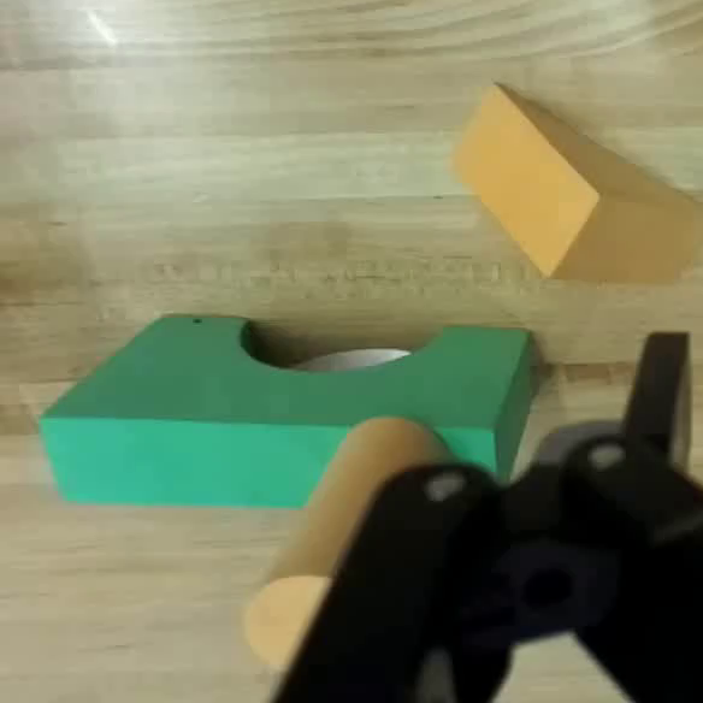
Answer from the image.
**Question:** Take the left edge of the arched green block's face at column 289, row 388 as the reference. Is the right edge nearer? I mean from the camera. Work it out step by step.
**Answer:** Normal (right, down, forward): [-0.13, -0.87, -0.47]
Result: yes

